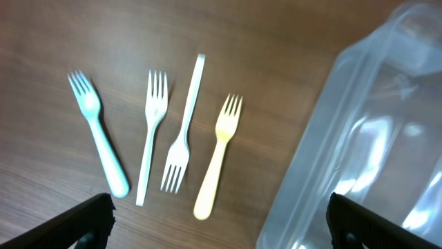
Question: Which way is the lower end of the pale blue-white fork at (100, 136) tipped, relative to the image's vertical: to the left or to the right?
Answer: right

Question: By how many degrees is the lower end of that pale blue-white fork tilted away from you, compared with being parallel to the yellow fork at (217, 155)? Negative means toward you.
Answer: -17

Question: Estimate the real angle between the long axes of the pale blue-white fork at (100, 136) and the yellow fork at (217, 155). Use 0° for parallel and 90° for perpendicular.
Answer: 35 degrees

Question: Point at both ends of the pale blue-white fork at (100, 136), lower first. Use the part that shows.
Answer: (122, 197) and (77, 71)

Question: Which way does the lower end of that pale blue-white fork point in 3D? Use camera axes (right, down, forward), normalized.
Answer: (0.34, 0.94, 0.00)

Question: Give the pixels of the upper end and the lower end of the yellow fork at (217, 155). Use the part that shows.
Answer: (234, 94) and (200, 219)

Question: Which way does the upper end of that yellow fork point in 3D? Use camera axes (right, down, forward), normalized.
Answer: (0.26, -0.97, -0.01)

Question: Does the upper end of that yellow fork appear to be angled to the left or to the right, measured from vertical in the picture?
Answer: right

